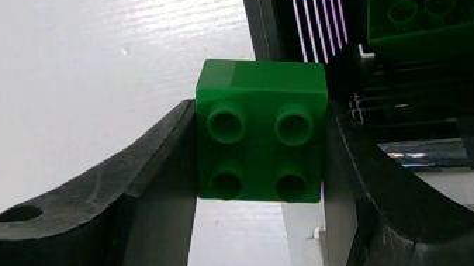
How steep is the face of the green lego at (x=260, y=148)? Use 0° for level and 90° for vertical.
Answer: 19°.
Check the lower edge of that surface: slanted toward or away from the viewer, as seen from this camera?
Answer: Away from the viewer.
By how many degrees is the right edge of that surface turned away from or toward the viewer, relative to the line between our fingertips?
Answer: 0°.
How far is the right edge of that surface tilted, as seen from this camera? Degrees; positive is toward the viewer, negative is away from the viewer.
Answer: 3
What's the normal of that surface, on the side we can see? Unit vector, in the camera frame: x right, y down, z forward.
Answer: [-0.08, 0.47, -0.88]
